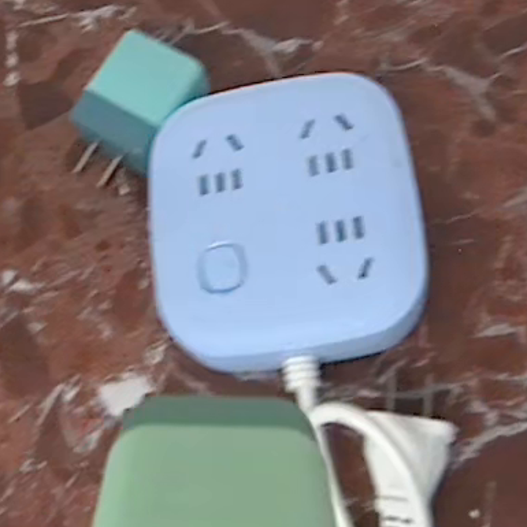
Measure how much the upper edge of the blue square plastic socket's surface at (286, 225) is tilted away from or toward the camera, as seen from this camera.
Away by 19°.
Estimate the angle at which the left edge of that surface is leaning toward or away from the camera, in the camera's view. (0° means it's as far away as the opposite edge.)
Away by 9°.
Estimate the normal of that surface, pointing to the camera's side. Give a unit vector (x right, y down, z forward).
(-0.18, -0.29, -0.94)
